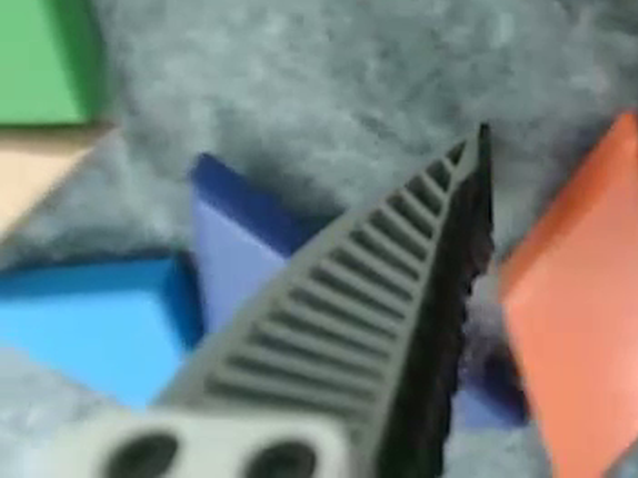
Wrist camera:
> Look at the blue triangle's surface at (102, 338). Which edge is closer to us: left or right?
right
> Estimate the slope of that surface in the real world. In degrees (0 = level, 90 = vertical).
2°
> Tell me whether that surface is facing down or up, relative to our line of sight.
down
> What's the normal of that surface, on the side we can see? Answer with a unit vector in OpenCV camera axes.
(-0.23, 0.65, -0.72)
